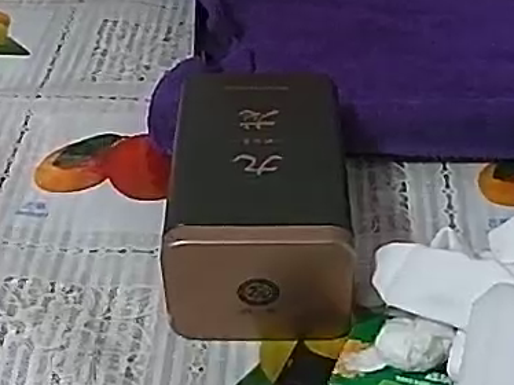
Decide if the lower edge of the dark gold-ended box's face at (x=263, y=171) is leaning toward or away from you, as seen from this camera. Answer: toward
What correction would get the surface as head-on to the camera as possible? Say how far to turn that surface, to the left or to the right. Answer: turn it 1 degree right
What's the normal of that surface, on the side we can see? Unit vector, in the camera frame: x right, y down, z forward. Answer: (-0.02, -0.73, -0.68)
